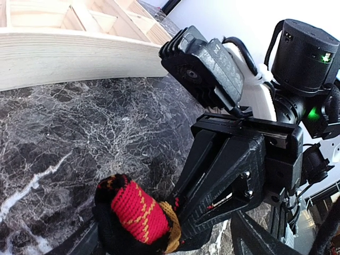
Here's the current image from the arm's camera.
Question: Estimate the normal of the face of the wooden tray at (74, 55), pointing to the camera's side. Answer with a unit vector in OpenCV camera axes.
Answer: x=0.56, y=0.82, z=-0.13

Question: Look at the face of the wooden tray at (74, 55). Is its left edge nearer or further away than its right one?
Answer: nearer

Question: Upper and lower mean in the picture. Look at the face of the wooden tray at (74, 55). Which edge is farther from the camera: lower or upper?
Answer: lower

